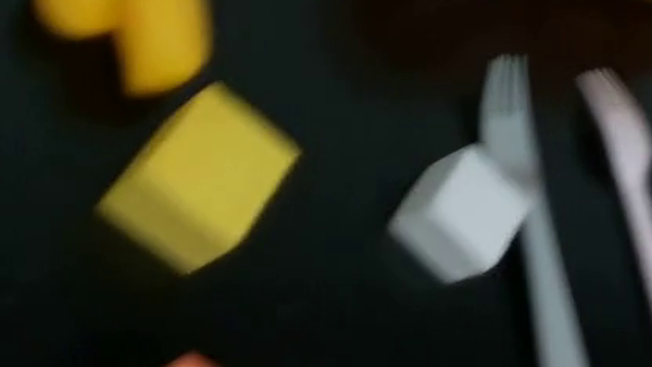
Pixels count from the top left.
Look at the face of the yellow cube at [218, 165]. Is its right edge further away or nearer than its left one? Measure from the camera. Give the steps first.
Normal (right, down, forward): [0.46, -0.28, -0.84]
Result: further away
